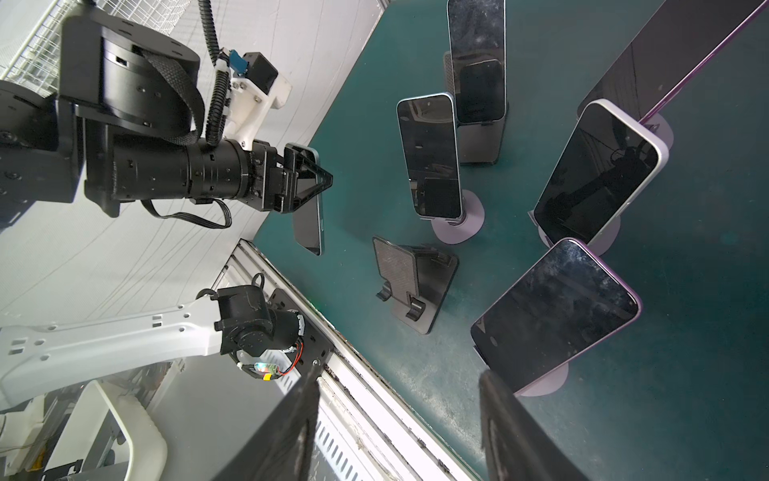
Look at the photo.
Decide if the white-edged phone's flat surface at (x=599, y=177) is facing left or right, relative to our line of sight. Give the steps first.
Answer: Normal (right, down, forward): [-0.95, 0.30, -0.07]
Result: left
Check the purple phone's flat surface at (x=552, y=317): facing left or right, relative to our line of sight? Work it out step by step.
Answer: Normal (right, down, forward): [-0.82, 0.01, -0.57]
Result: left
